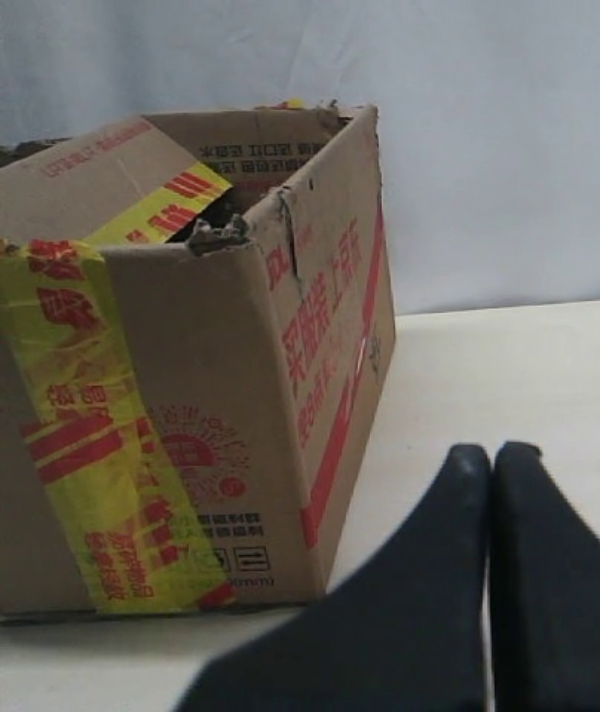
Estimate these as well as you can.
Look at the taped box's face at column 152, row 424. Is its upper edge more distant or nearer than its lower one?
Nearer
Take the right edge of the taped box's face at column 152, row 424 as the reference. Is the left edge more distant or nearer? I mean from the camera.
More distant
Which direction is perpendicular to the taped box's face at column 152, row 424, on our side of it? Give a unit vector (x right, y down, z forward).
[-0.16, 0.51, -0.84]
